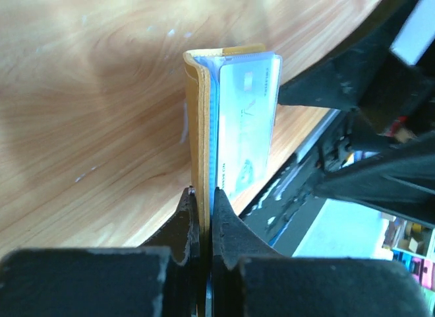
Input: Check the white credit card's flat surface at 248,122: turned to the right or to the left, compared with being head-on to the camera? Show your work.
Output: Normal (right, down, forward): (0.73, 0.30, -0.61)
Result: To the right.
